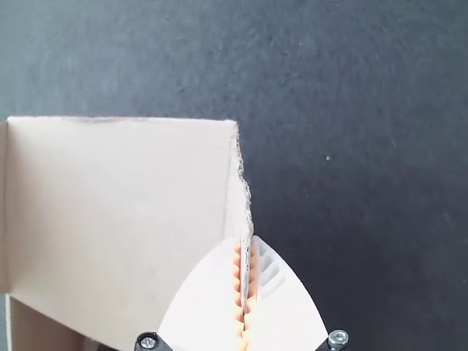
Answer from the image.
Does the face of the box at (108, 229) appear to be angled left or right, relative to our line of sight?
left
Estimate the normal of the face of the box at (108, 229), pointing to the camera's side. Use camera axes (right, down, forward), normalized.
x=-0.32, y=-0.04, z=-0.95
